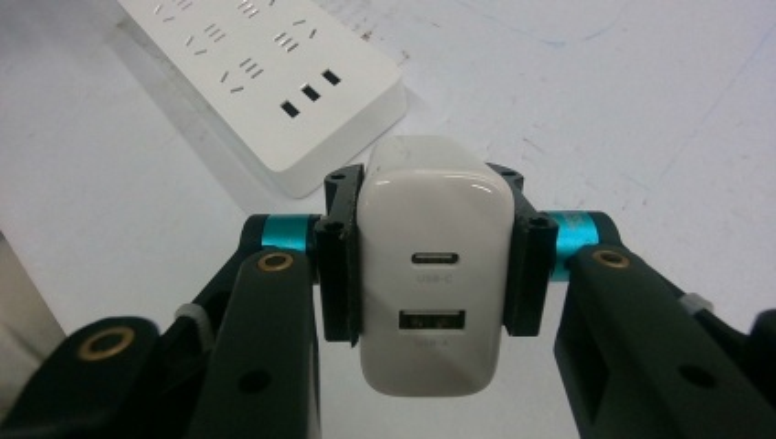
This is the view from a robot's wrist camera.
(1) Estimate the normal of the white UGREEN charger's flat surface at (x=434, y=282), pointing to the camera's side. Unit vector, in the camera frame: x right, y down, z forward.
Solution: (-0.02, 0.31, -0.95)
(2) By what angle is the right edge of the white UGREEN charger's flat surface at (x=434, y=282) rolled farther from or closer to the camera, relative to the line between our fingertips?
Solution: closer to the camera by 2 deg
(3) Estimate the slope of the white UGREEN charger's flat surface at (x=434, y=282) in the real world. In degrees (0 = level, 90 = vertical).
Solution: 42 deg
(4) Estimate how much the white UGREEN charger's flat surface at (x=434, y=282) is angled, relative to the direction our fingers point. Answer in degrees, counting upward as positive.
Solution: 0
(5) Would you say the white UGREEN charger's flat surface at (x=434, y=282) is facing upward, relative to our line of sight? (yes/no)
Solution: no
